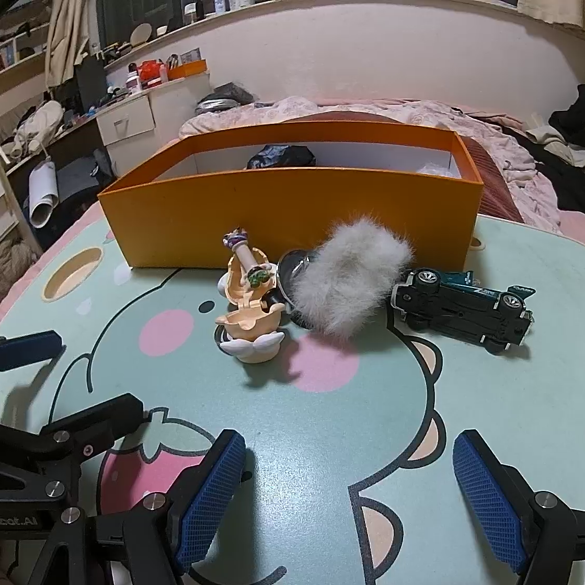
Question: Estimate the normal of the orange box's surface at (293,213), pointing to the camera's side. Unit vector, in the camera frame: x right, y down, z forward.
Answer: (-0.29, 0.68, -0.67)

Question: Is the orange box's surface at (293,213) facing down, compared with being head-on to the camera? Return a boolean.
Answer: true

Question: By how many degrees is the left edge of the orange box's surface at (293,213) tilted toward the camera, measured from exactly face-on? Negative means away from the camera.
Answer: -20

